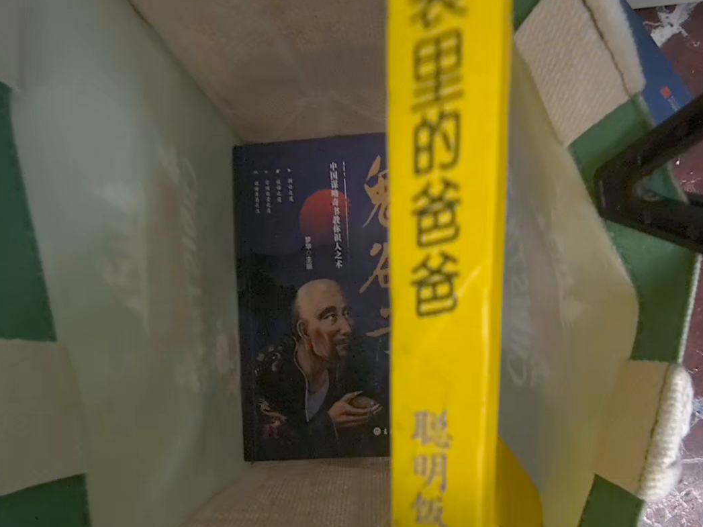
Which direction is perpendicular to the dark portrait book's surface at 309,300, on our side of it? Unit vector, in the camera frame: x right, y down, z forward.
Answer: [-0.19, -0.18, -0.96]
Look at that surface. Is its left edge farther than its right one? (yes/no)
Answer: Yes.
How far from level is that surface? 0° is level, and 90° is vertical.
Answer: 1°.
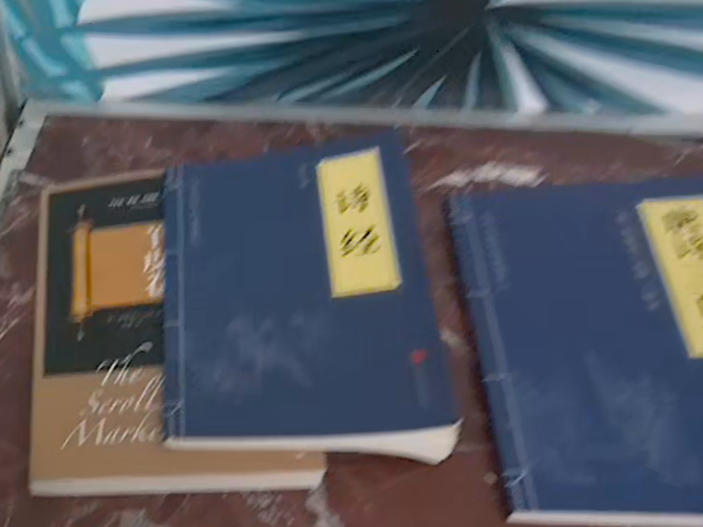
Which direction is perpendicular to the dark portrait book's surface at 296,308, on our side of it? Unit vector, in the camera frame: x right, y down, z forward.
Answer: [0.04, -0.63, -0.77]
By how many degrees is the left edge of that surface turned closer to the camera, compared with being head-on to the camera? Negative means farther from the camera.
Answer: 0
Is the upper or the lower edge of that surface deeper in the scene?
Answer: The upper edge.
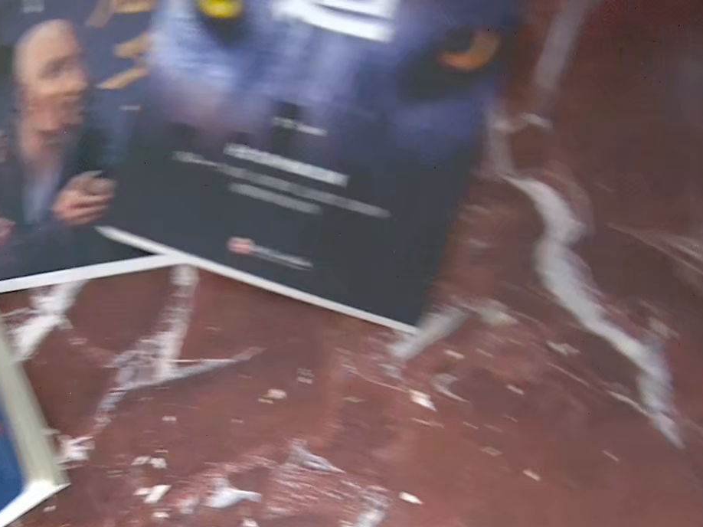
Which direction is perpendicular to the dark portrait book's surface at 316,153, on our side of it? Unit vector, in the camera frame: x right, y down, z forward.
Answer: [0.00, -0.29, -0.96]
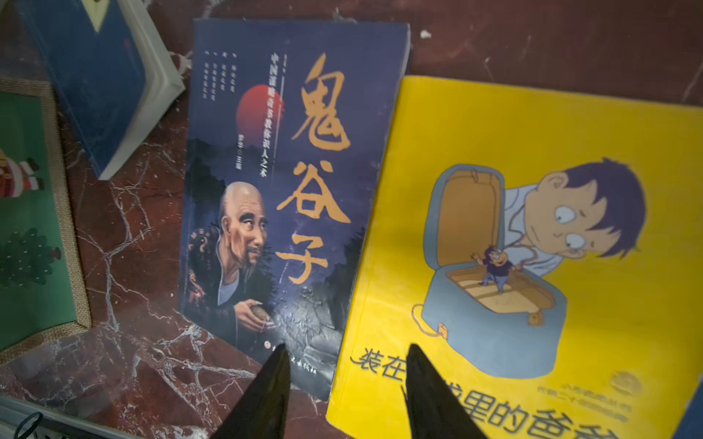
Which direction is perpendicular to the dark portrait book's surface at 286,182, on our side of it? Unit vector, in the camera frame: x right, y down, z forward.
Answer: [-0.34, 0.16, -0.93]
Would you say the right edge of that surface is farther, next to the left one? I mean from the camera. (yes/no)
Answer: No.
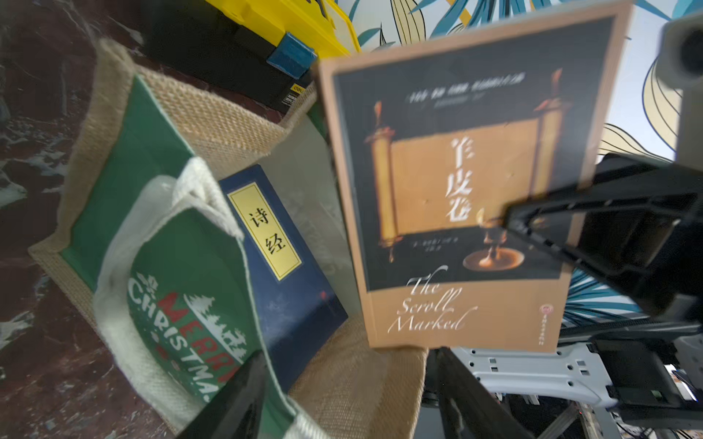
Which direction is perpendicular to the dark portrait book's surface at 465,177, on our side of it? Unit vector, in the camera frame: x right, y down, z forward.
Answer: [-0.05, 0.41, -0.91]
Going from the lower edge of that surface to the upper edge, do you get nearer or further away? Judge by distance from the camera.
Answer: Nearer.
